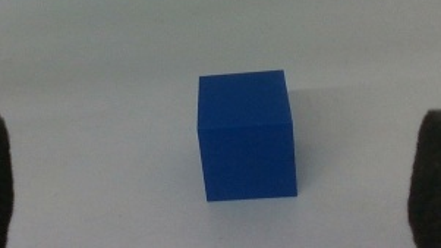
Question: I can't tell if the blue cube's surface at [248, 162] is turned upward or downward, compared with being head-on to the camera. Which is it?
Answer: downward

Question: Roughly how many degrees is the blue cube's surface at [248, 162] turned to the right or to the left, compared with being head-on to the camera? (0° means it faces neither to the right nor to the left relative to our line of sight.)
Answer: 3 degrees to the right

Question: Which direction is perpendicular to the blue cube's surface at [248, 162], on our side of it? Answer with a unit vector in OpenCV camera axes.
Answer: (0.01, 0.70, -0.71)

